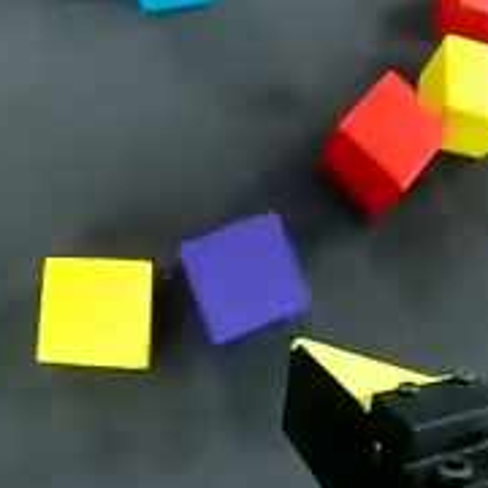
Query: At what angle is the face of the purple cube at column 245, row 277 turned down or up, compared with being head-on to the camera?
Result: up by 9°
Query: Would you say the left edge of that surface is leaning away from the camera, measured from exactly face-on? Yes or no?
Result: no
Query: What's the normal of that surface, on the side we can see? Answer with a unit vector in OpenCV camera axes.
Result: [0.14, -0.22, -0.97]
